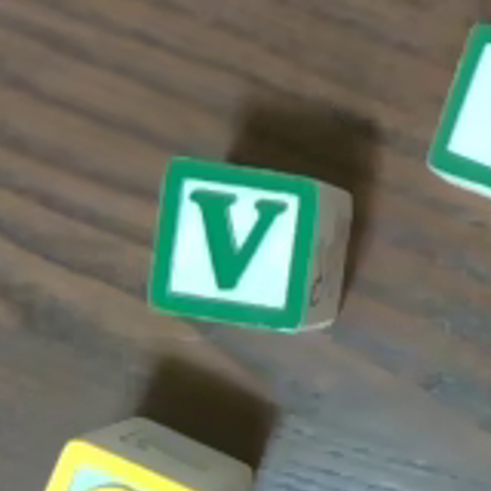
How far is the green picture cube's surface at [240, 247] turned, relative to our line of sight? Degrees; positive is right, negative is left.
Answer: -17
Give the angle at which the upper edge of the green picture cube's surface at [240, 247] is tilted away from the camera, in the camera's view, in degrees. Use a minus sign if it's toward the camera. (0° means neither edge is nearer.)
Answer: 2
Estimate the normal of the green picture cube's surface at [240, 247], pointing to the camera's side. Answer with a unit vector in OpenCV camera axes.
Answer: (-0.29, -0.04, -0.96)
